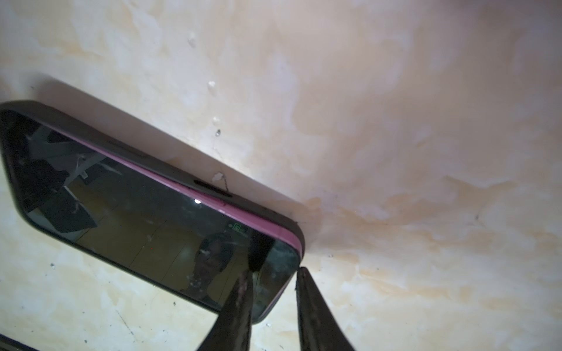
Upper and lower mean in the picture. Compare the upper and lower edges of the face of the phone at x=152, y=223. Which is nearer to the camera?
upper
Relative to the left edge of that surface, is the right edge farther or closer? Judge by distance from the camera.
closer
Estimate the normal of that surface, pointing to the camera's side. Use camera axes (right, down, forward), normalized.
[-0.09, 0.43, -0.90]
